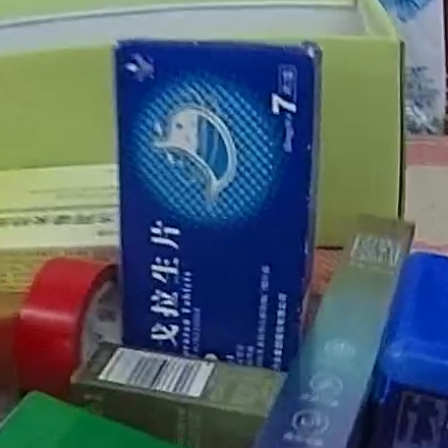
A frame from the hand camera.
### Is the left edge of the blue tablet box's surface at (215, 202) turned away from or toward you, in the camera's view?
away

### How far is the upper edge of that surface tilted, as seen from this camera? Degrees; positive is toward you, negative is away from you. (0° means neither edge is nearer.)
15

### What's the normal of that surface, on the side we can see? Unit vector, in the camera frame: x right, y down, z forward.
[-0.27, 0.27, -0.92]

